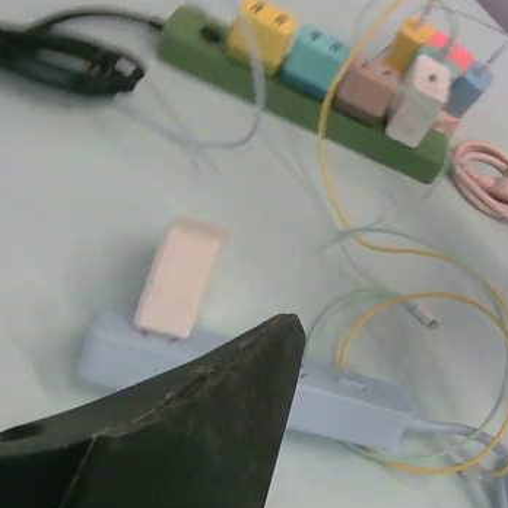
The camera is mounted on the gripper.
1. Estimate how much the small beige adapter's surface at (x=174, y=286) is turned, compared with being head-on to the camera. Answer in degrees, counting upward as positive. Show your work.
Normal (right, down, forward): x=0.08, y=0.08, z=-0.99
Result: -8
